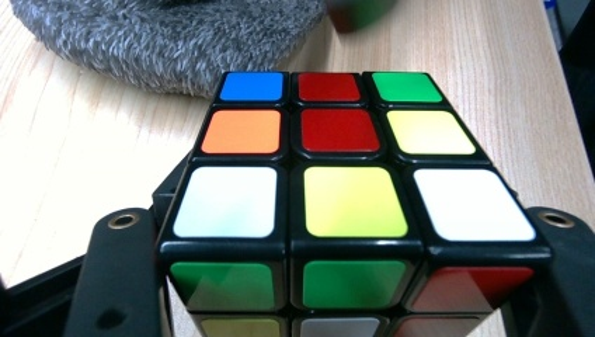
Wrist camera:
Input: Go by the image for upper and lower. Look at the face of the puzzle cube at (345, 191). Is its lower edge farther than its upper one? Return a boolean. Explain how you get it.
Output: Normal (right, down, forward): (0.00, -0.67, -0.74)
Result: false
